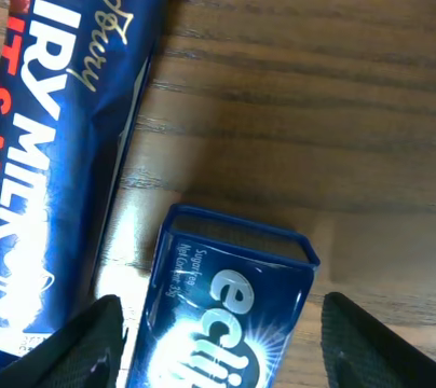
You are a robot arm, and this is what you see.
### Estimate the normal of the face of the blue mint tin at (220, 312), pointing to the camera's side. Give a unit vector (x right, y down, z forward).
[-0.05, 0.27, -0.96]

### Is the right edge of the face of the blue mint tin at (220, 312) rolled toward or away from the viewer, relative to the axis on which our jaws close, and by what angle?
3° toward

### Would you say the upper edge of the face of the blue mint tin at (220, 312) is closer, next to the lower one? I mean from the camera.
yes

